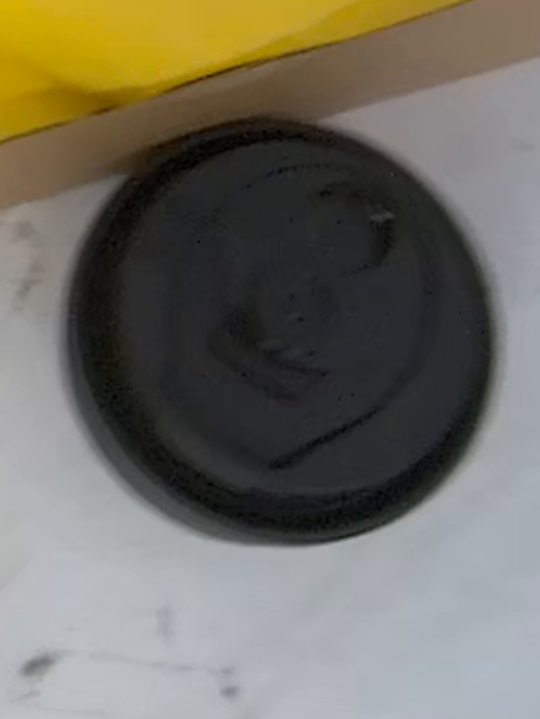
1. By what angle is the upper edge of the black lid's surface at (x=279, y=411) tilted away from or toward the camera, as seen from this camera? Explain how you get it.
Normal (right, down, forward): (0.24, -0.15, -0.96)
Result: 7 degrees away from the camera
